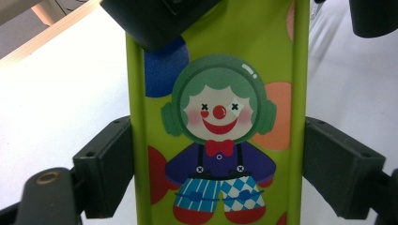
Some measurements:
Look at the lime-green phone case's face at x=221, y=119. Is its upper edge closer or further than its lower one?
Closer.
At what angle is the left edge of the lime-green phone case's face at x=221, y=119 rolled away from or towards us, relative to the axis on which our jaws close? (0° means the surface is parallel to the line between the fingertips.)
Towards by 1°.
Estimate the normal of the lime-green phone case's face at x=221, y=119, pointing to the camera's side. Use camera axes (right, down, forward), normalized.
x=0.01, y=0.13, z=-0.99
